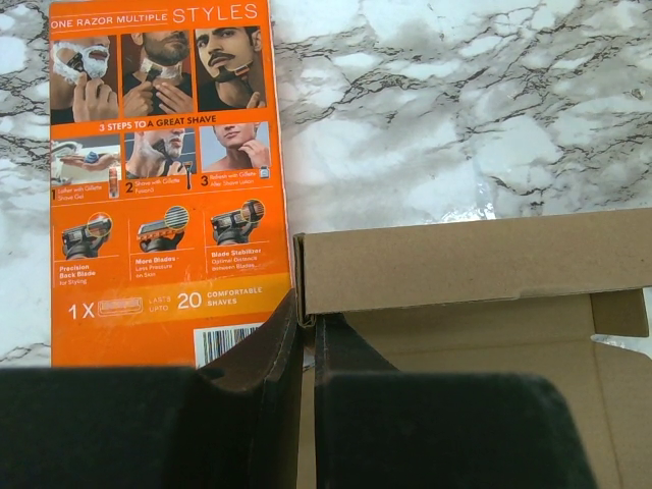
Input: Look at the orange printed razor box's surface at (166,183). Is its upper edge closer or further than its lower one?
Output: further
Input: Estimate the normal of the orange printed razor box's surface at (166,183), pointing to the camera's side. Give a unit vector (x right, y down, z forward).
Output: (0.03, -0.14, -0.99)
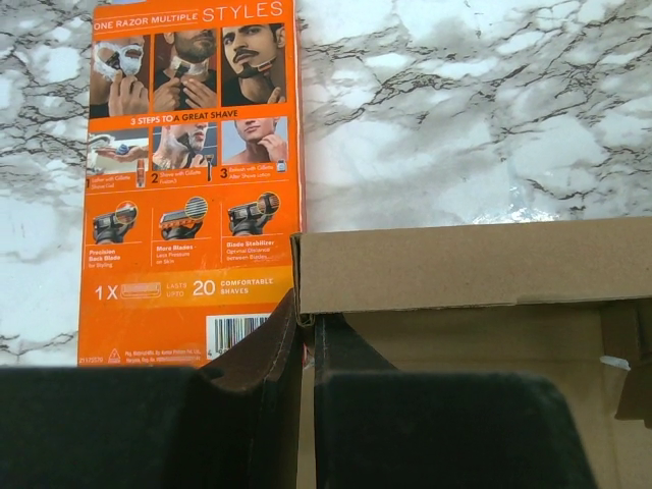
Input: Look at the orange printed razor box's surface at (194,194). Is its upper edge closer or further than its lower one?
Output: further
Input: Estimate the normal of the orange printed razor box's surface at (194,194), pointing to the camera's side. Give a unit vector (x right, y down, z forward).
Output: (-0.08, -0.15, -0.99)
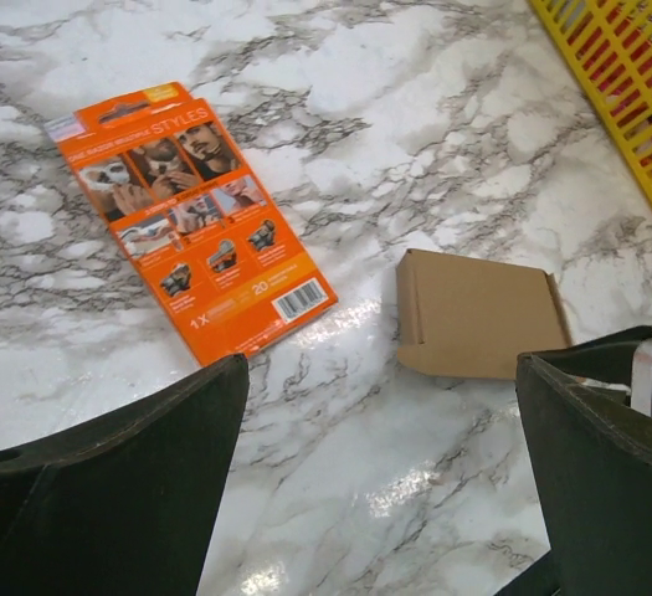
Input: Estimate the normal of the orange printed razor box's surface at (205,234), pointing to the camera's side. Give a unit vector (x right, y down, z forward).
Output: (0.22, -0.27, -0.94)
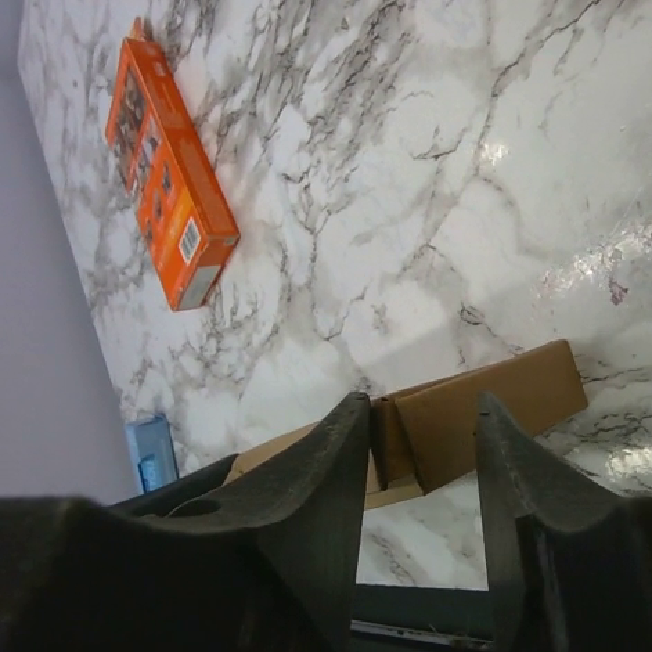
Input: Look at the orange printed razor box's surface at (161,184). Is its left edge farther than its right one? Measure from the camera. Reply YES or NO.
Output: YES
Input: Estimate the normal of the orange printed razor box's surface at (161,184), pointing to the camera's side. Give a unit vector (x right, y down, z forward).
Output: (-0.82, 0.17, -0.55)
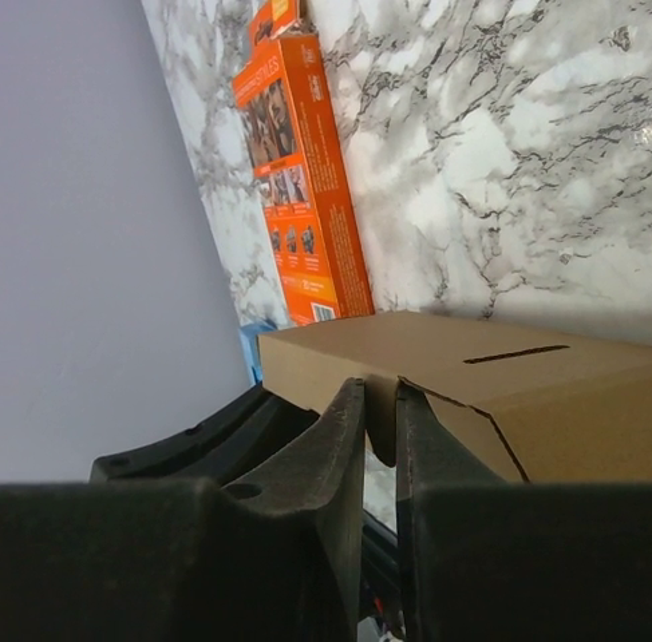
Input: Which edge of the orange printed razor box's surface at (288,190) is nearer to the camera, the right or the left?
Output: the right edge
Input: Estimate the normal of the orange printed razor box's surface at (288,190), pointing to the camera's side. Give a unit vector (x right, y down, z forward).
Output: (-0.89, 0.30, -0.35)
